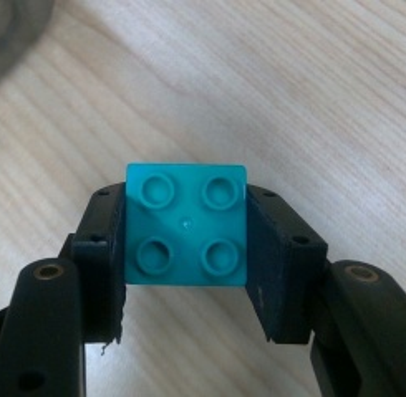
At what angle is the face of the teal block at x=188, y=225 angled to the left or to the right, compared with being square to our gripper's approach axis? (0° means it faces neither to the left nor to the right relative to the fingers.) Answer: Left by 3 degrees.
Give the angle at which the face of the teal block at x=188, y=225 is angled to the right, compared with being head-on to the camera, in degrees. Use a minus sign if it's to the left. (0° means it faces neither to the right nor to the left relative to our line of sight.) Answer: 4
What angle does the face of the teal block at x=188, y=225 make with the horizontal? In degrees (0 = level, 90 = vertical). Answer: 2 degrees.
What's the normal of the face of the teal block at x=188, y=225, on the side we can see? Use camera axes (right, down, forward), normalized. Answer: [0.11, -0.07, -0.99]
